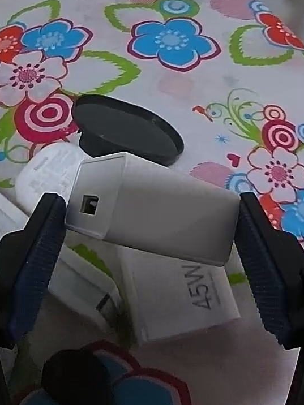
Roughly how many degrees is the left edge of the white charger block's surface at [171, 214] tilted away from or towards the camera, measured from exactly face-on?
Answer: 32° towards
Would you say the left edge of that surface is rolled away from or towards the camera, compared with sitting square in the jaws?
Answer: Towards
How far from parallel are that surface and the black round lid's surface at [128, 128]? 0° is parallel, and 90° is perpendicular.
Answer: 46°
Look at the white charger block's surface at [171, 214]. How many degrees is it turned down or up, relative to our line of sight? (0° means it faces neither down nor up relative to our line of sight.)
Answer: 9° down
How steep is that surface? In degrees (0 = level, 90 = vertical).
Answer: 46°
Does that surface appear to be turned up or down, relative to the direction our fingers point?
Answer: Up
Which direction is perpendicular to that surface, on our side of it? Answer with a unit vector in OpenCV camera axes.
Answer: (0.48, 0.11, -0.87)
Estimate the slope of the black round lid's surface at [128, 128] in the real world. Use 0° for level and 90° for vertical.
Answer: 31°
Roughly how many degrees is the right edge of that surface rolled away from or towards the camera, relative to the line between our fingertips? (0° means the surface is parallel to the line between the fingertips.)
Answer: 25° away
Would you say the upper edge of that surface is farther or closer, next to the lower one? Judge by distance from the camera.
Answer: Farther
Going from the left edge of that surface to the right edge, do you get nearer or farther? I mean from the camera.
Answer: Farther
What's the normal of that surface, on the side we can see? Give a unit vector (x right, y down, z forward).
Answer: (0.44, -0.64, -0.64)
